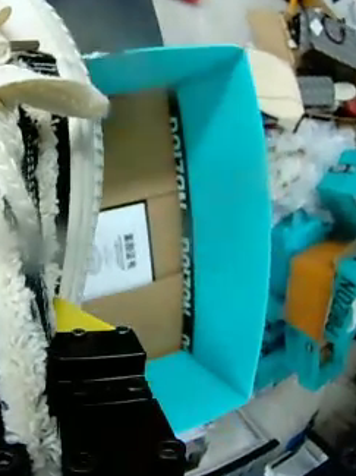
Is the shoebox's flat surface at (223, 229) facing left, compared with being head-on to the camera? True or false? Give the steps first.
Normal (right, down, forward): x=-0.78, y=0.25, z=-0.57
Result: True.

